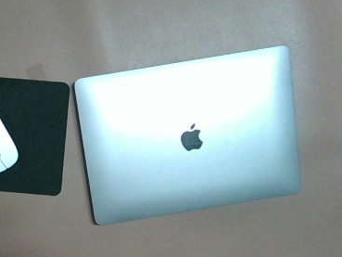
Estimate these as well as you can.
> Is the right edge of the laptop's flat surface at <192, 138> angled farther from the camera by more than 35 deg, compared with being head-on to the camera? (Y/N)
N
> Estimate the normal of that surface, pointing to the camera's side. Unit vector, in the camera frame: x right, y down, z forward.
(0.32, -0.02, -0.95)
